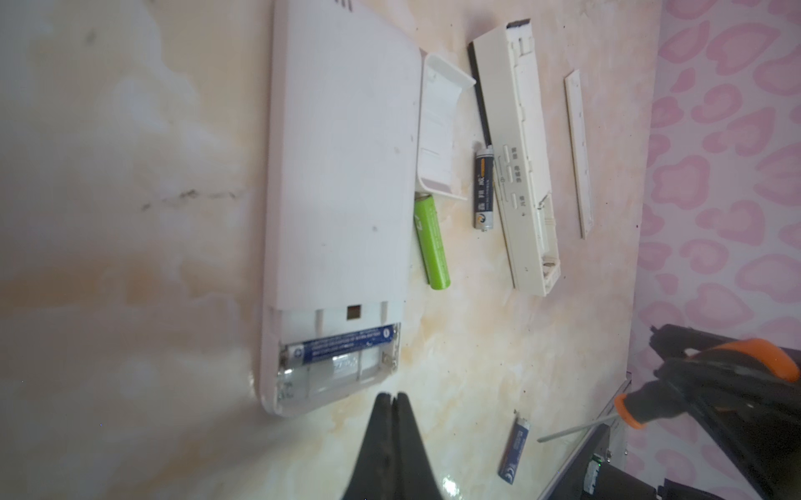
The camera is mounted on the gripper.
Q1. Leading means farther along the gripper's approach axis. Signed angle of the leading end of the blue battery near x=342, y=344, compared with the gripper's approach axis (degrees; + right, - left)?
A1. 53

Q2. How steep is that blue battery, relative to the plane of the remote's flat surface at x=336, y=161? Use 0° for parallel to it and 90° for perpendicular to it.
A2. 4°

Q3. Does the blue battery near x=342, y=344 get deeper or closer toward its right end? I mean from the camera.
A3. deeper

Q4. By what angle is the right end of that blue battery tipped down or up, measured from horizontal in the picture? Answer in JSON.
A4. {"direction": "up", "degrees": 14}

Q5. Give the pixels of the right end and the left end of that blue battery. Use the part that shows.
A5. x=397, y=331 and x=281, y=359

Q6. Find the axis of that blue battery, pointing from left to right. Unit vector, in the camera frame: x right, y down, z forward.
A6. (0.72, 0.02, 0.69)

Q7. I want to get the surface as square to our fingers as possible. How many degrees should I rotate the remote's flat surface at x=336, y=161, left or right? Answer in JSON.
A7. {"turn": "left", "degrees": 39}

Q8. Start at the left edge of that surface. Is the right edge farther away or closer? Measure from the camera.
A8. farther away

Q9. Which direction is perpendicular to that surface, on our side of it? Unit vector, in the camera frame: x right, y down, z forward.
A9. (0.63, 0.05, -0.77)

